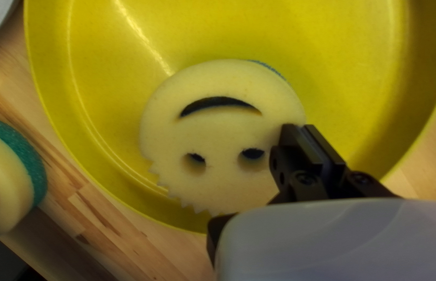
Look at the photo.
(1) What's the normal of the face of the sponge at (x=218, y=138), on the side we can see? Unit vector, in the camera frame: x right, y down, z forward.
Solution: [-0.05, 0.47, -0.88]
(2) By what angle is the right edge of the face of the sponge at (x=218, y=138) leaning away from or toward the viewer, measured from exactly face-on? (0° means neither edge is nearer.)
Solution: Toward the viewer by 3 degrees
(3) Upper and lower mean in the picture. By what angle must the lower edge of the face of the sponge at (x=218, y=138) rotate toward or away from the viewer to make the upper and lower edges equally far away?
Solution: Turn it toward the viewer by 28 degrees
